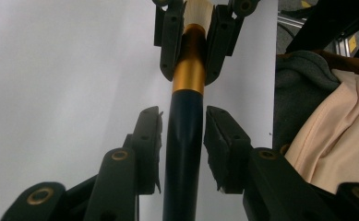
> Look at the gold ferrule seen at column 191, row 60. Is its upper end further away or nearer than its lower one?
further away
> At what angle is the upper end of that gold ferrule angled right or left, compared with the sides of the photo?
8 degrees right
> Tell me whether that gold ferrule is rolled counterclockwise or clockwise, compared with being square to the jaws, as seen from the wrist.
clockwise
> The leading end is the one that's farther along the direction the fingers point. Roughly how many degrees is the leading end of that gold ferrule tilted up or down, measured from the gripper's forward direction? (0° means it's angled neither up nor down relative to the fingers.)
49 degrees up
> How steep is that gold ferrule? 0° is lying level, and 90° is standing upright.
2 degrees
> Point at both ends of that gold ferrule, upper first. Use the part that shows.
column 196, row 24 and column 186, row 93
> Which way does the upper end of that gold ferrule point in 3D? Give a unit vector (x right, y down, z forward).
(0.13, -0.91, 0.40)
